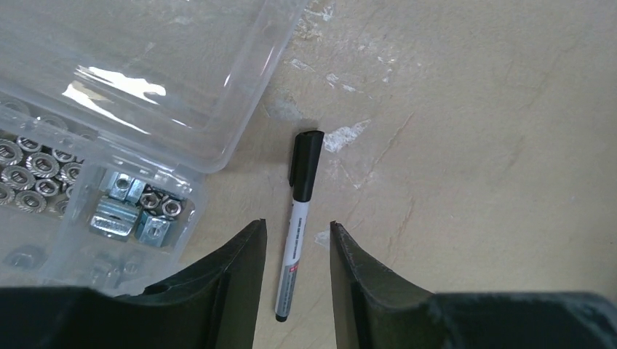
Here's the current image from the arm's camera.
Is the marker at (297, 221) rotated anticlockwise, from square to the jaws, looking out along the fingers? No.
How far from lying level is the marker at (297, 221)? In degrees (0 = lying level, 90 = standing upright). 0 deg.
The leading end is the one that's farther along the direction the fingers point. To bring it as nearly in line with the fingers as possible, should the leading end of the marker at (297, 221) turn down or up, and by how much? Turn it down by 66 deg.
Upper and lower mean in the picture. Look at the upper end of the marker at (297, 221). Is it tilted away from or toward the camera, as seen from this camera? Toward the camera.
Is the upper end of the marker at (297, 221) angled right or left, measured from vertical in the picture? Right.
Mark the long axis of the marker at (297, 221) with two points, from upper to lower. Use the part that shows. (310, 129) and (282, 322)
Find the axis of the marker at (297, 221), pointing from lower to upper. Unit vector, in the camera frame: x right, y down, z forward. [0.14, -0.90, -0.40]
